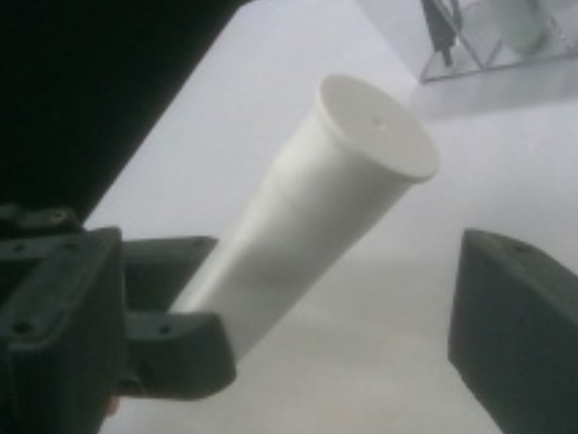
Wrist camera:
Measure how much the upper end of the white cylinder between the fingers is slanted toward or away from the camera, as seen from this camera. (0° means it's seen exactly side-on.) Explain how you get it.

Ends: upper (405,109); lower (201,334)
Axis, lower to upper (right, down, forward): [0.53, -0.61, -0.59]
Result: Toward the camera by 38°

